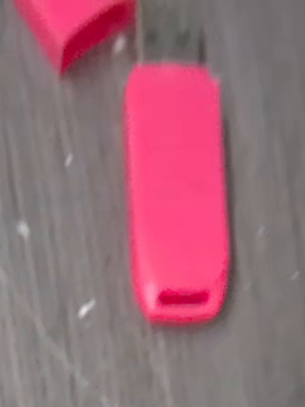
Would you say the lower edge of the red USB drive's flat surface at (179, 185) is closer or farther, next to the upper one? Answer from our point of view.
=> Closer
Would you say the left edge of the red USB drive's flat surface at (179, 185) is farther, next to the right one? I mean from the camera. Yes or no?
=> No
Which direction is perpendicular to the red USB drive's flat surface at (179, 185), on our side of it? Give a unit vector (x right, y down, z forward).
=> x=0.21, y=-0.42, z=-0.88
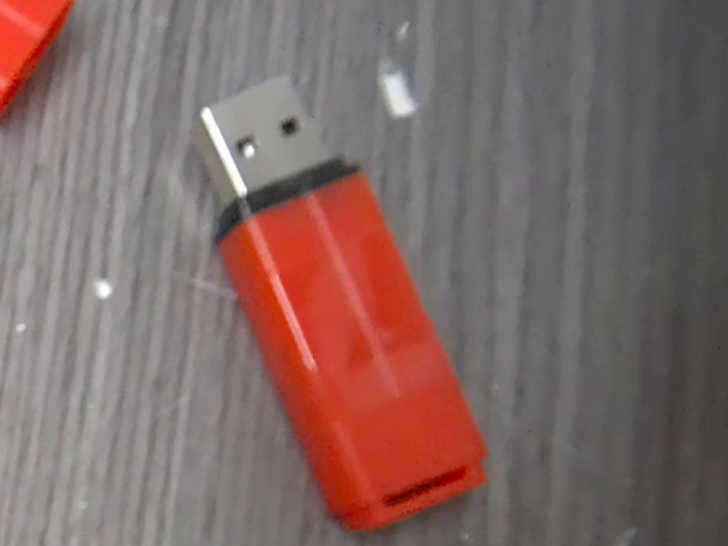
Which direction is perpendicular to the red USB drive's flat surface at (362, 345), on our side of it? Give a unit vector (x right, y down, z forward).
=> x=0.52, y=-0.35, z=-0.78
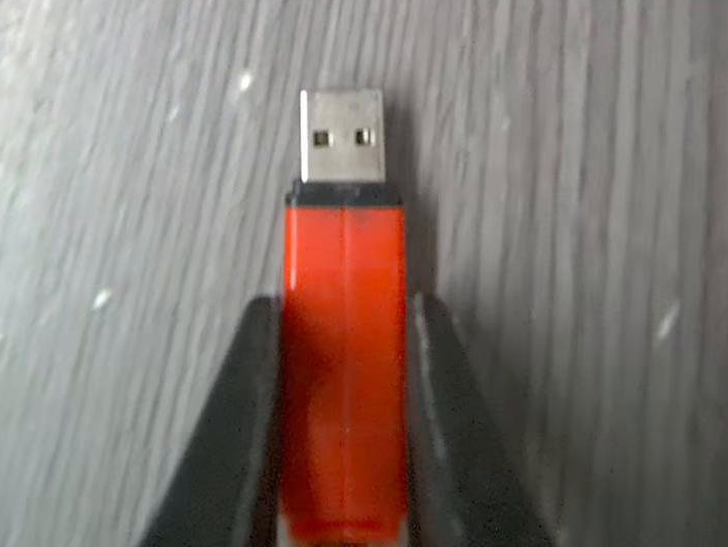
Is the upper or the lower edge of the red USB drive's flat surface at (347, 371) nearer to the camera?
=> Upper
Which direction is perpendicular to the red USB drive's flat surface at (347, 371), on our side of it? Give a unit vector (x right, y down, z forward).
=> x=-0.01, y=0.19, z=-0.98
